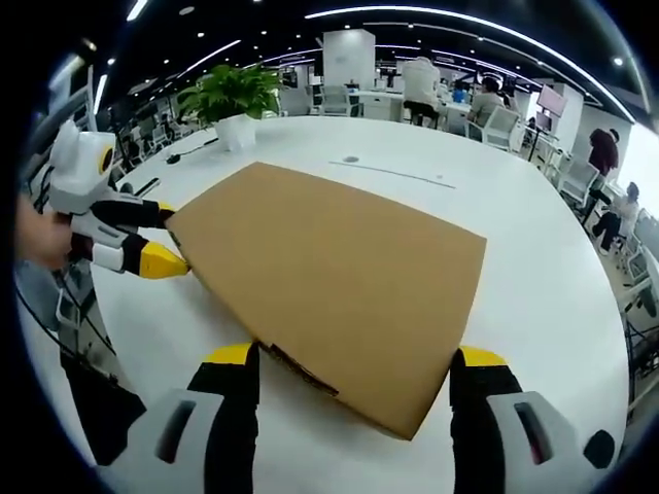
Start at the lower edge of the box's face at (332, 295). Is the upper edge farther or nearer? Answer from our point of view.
Farther

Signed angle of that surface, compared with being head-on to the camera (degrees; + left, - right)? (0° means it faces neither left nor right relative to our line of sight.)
5

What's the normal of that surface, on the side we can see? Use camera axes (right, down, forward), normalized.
x=-0.08, y=-0.69, z=-0.72

